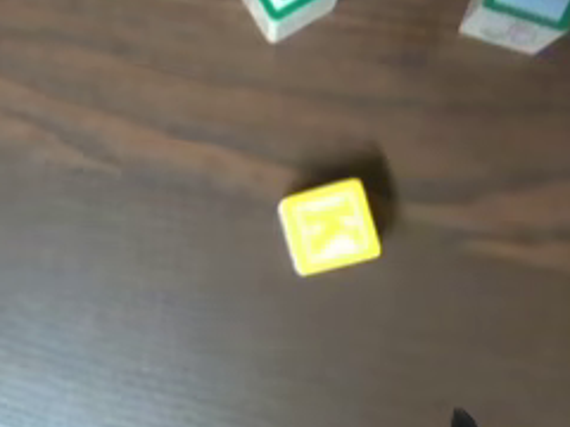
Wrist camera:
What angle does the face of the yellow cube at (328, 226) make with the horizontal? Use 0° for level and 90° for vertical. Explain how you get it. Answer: Normal (right, down, forward): [0.03, -0.04, -1.00]
Up: [0.05, -0.05, -1.00]
Result: 1°
